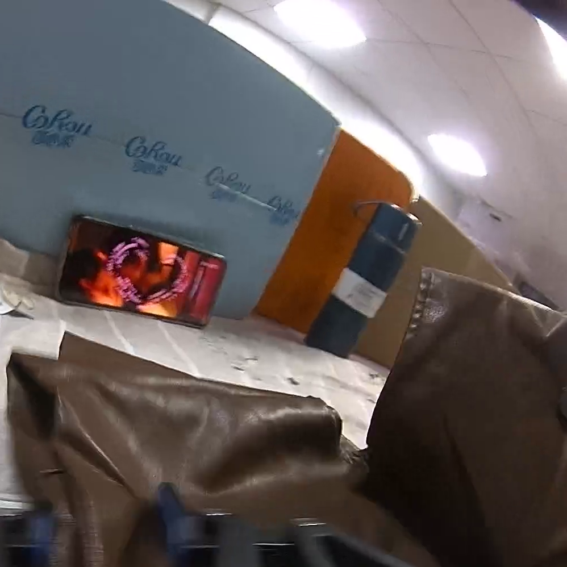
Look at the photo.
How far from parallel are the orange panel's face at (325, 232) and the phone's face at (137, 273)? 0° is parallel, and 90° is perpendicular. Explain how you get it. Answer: Normal (right, down, forward): (0.30, 0.36, -0.88)
Other normal: (0.71, 0.18, -0.68)
Result: 28°.
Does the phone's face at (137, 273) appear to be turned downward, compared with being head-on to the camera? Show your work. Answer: Normal (right, down, forward): (0.71, 0.18, -0.68)
Result: Yes.
